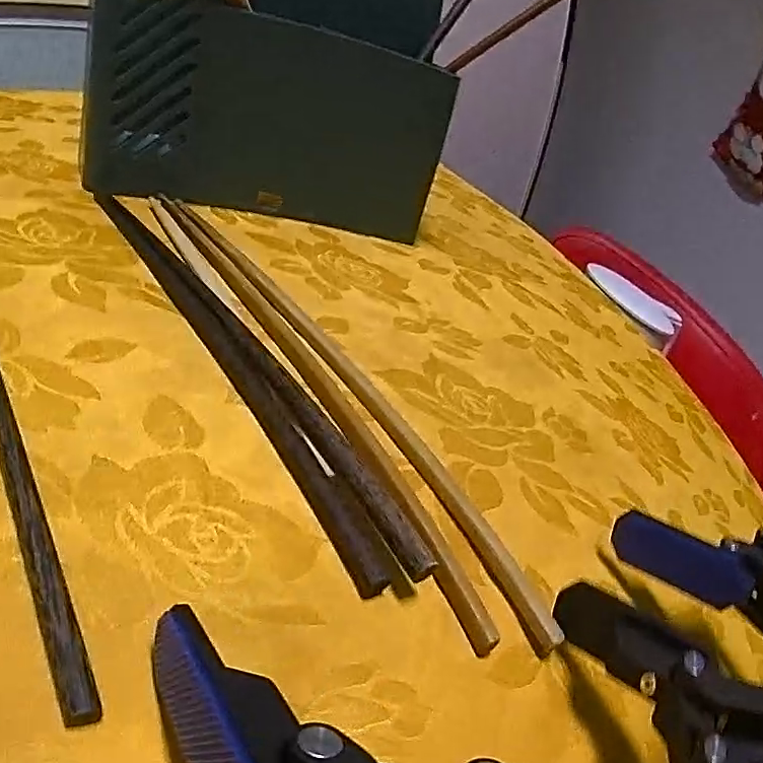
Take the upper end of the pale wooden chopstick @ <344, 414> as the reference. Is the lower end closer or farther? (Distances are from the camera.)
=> Closer.
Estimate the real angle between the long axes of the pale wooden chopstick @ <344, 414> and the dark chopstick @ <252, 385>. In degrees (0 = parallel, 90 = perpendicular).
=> 1°.
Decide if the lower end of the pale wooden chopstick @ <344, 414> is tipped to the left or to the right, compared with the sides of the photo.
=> Right.
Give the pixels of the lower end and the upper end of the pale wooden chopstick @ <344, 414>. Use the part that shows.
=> <495, 649> and <158, 202>
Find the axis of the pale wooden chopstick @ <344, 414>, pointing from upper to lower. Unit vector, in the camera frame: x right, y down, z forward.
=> [0.55, 0.60, -0.58]
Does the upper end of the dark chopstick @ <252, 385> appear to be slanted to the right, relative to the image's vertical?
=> No.
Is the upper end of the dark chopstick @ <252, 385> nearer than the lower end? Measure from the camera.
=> No.
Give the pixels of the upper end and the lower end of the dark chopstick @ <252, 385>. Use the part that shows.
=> <101, 192> and <381, 592>
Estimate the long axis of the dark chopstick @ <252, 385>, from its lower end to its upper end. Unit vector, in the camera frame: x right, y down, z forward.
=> [-0.56, -0.61, 0.56]
